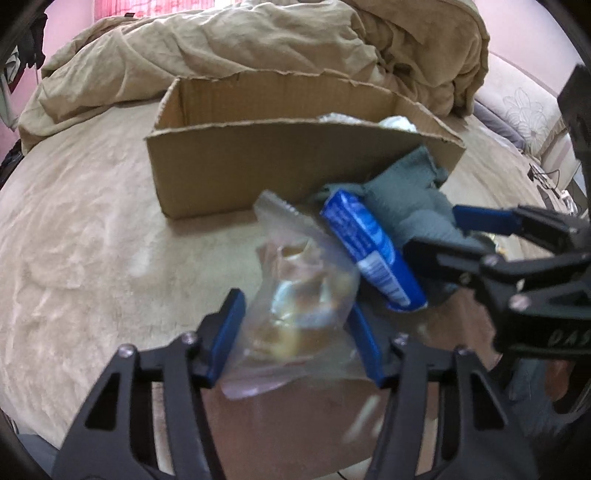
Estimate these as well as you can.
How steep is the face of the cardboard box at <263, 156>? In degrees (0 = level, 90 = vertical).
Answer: 89 degrees
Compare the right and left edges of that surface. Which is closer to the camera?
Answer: The left edge
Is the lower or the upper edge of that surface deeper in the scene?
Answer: The lower edge
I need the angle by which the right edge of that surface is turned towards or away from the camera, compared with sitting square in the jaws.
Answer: 15 degrees away from the camera
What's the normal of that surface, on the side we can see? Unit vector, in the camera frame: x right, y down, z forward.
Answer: x=0.27, y=0.83, z=-0.48
